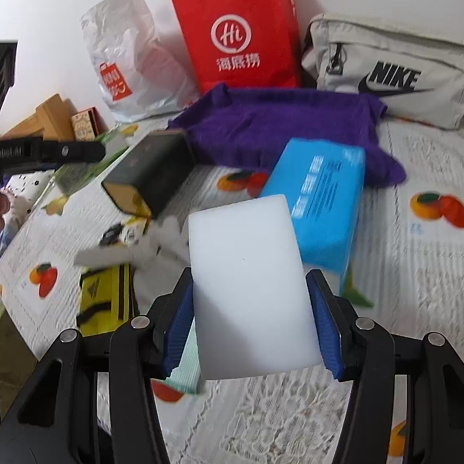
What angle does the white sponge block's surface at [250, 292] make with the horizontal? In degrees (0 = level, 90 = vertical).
16 degrees
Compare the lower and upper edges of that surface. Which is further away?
Upper
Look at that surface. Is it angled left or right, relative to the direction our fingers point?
Left
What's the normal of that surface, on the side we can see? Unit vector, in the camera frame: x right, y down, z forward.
[-0.19, -0.38, -0.91]
